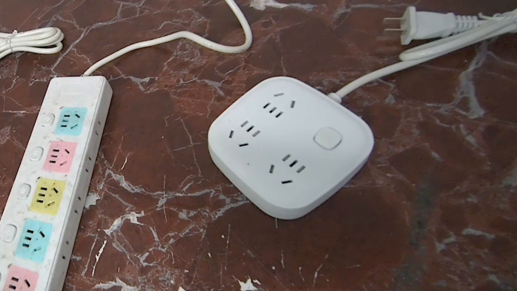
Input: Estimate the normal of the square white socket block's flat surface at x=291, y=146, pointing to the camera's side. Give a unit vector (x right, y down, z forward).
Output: [0.03, -0.46, -0.89]
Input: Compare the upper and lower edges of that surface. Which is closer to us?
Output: The lower edge
